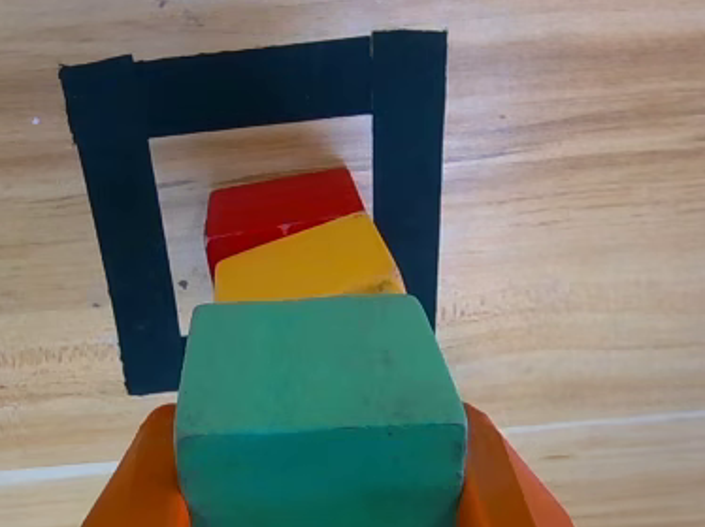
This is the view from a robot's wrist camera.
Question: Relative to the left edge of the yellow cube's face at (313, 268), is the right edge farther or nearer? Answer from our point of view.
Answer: nearer

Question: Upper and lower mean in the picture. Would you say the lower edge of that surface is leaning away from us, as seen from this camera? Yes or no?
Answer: no

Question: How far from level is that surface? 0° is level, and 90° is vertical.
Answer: 83°

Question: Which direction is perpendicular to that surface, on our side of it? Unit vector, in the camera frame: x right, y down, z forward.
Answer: x=-0.18, y=-0.84, z=-0.50

